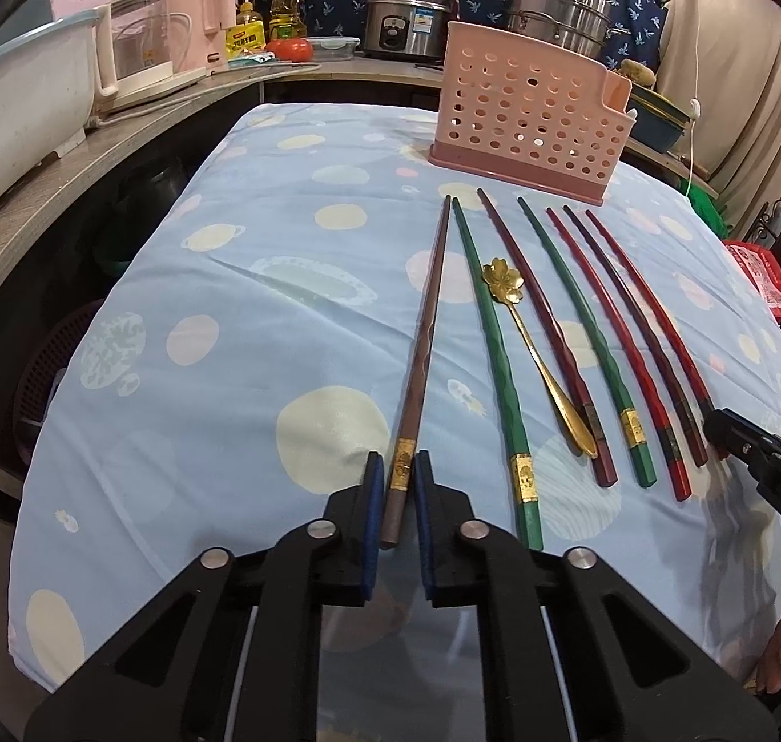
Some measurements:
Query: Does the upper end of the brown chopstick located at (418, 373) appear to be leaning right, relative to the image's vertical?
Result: Yes.
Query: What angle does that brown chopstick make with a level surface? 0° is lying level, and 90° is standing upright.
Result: 1 degree.
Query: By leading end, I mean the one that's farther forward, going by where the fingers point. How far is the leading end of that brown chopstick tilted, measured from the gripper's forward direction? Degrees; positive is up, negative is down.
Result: 39
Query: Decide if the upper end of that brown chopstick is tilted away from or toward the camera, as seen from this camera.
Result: Away.
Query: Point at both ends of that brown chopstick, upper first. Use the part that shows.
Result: (446, 196) and (385, 549)
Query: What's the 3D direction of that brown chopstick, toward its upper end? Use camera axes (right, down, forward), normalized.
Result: x=0.18, y=-0.80, z=0.57
